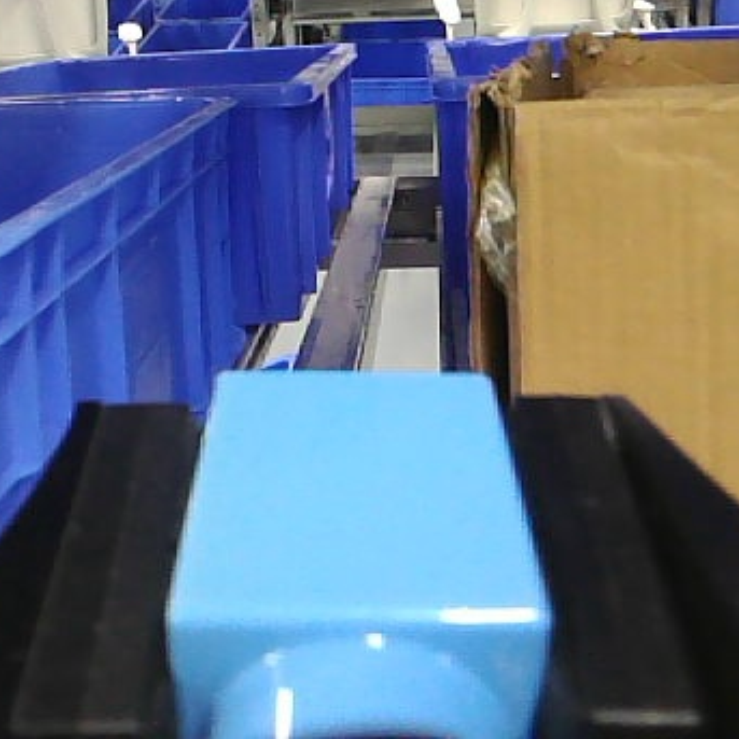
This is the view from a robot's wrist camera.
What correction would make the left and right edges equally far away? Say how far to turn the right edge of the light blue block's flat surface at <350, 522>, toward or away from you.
turn it 2° toward me

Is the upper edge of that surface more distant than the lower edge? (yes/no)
yes

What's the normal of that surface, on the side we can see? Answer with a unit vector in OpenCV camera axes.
[0.03, -0.85, -0.53]

